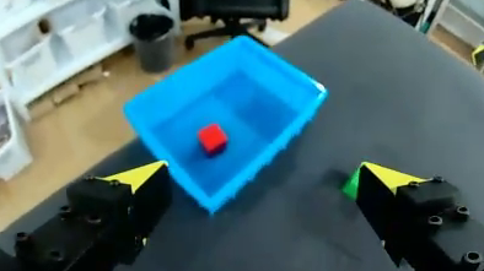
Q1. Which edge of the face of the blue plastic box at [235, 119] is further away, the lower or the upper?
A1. upper

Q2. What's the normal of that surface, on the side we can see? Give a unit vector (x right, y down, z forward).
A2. x=0.09, y=-0.51, z=-0.85

